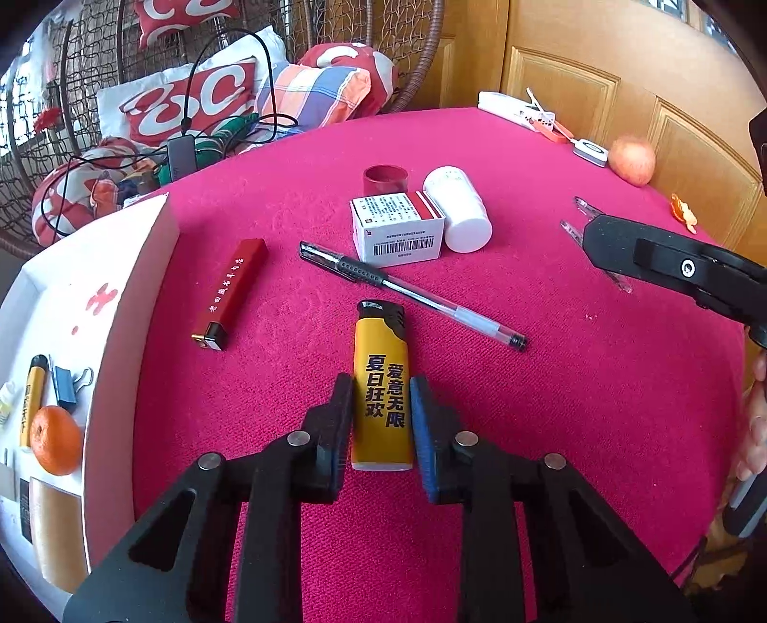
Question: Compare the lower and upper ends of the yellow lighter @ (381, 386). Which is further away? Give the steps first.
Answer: Ends: lower (382, 472); upper (379, 299)
Axis, upper to lower (right, down, forward): (0.02, 0.80, -0.60)
Result: Upper

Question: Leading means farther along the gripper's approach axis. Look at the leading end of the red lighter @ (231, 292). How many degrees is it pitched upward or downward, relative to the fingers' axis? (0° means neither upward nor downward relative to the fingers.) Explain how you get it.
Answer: Ends: upper (260, 237); lower (207, 350)
Axis, lower to upper (right, down, forward): (0.07, -0.79, 0.61)
Fingers: (-0.02, -0.26, 0.97)
Result: Up by 38 degrees

